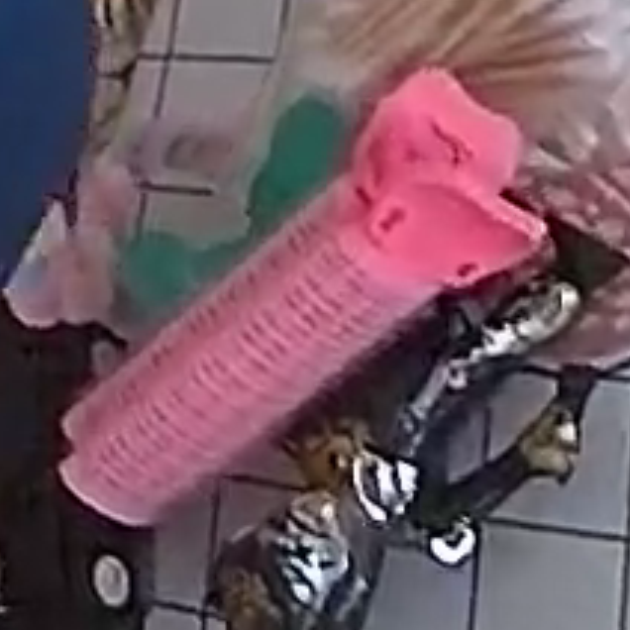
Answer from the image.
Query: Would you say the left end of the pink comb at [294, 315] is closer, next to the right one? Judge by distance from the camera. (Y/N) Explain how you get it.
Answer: Ends: left [82, 504]; right [505, 119]
Axis, right to left (right, down, forward): [-0.66, 0.63, 0.41]
Result: N
